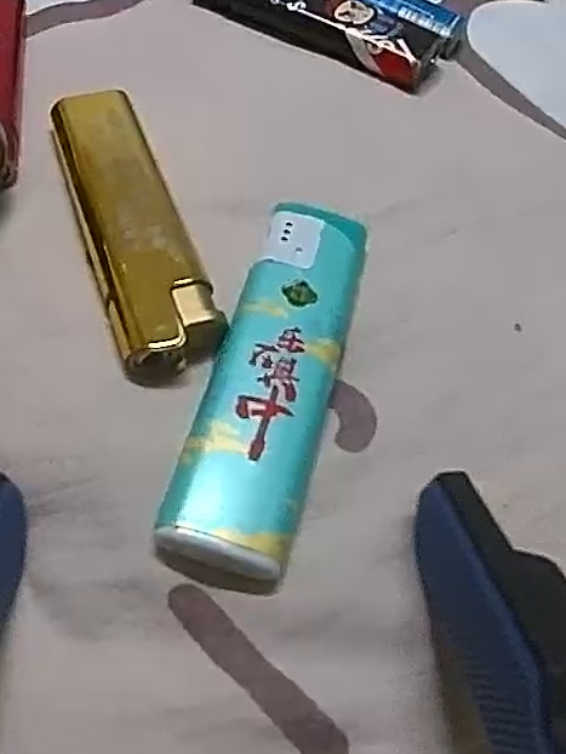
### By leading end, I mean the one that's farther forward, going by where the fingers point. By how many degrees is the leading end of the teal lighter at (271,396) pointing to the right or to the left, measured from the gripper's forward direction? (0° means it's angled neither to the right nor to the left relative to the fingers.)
to the right by 20 deg

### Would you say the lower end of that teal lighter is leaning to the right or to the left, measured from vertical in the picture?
to the left

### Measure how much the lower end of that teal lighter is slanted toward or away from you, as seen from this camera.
toward me by 35 deg

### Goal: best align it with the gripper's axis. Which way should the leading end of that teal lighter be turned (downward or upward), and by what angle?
turn it downward by 35 deg

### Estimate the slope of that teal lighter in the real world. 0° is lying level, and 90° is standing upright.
1 deg

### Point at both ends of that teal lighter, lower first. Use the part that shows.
(211,584) and (327,207)

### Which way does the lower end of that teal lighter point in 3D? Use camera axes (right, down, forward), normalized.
x=-0.24, y=0.80, z=-0.55

